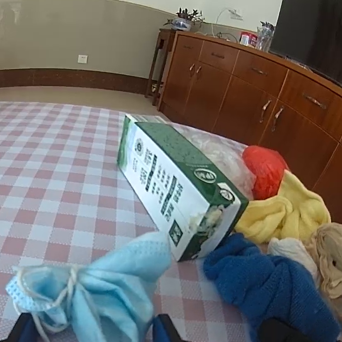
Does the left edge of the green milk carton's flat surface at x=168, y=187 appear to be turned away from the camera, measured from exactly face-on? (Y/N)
Y

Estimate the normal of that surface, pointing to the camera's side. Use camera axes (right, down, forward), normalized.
(-0.82, 0.01, -0.57)

